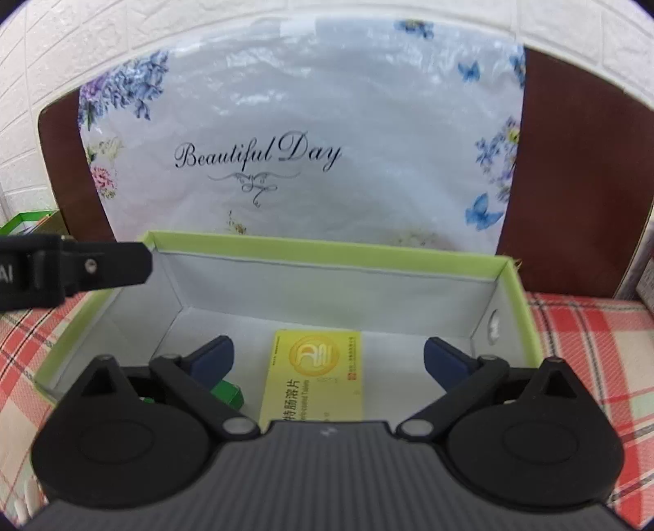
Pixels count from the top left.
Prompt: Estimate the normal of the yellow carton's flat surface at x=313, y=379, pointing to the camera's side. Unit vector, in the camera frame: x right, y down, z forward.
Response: (-0.04, -0.75, -0.66)

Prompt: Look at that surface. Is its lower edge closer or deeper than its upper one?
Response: Closer

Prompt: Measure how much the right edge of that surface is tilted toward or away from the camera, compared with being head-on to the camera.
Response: 5 deg toward the camera

